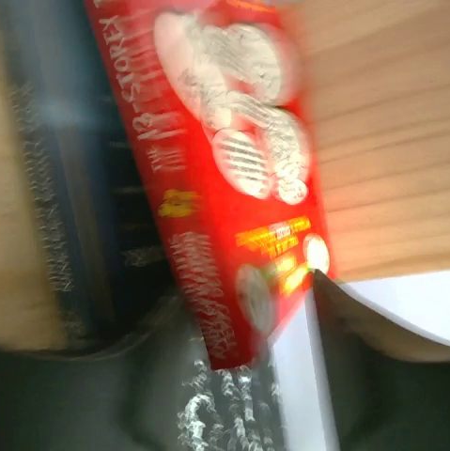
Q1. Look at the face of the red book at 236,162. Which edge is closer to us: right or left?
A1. Left

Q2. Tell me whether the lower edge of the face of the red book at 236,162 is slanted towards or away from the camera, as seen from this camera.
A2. Towards

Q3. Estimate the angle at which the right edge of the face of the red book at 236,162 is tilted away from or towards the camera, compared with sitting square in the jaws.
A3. Away by 57°

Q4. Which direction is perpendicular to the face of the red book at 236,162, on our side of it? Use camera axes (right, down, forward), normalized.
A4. x=0.79, y=-0.26, z=-0.55

